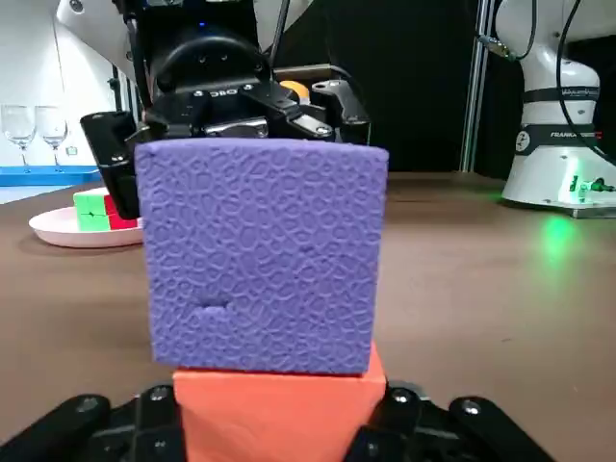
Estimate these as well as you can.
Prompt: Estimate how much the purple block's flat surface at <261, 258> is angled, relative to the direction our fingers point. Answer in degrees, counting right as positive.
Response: 1

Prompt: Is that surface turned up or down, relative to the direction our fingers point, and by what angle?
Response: down by 7°

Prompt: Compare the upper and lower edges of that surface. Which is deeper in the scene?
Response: lower

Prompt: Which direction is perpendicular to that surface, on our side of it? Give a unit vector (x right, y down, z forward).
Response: x=-0.01, y=0.23, z=-0.97

